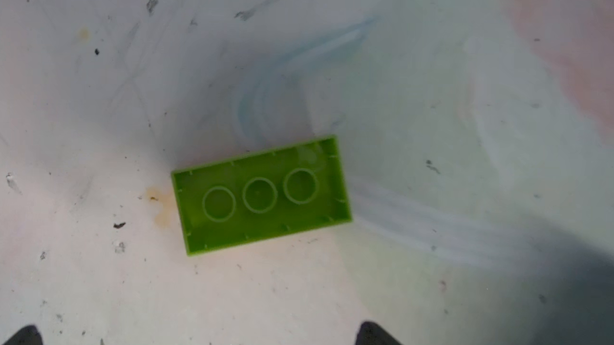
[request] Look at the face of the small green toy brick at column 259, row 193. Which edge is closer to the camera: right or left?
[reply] left
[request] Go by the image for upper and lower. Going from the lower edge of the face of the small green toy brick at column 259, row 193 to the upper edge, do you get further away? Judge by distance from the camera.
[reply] no
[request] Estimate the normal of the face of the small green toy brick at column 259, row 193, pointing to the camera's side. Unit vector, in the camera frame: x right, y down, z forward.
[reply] [0.30, 0.15, -0.94]
